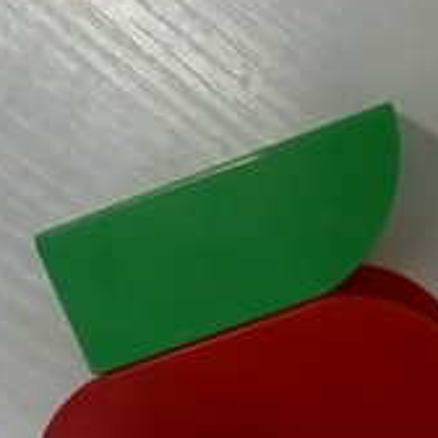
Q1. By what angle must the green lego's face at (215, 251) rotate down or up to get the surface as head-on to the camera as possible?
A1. turn it up by 2 deg

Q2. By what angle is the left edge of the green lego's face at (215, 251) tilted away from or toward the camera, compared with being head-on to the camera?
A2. away by 6 deg

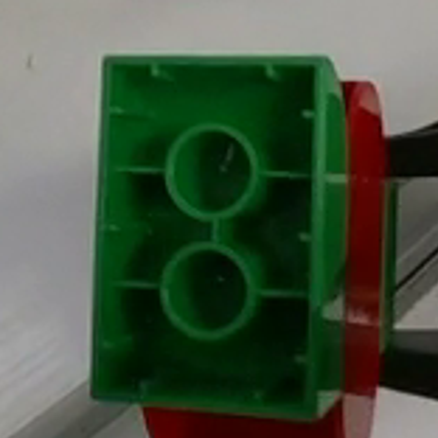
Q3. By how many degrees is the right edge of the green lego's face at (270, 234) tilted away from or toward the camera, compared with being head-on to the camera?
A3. toward by 9 deg

